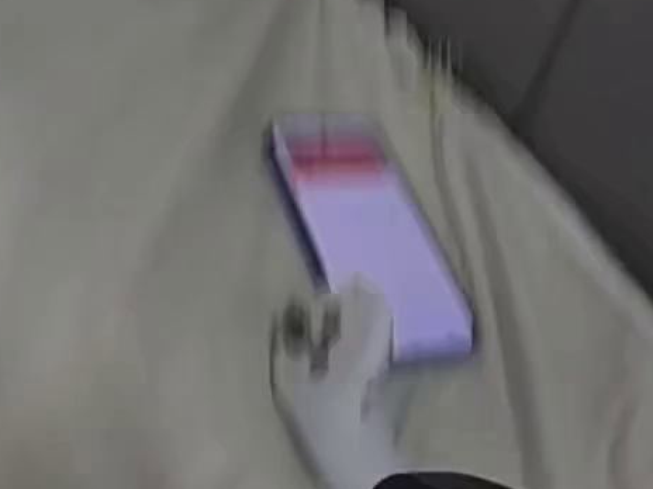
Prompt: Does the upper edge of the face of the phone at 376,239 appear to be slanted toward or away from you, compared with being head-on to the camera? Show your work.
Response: Normal (right, down, forward): [0.34, -0.65, -0.68]
Result: away from me

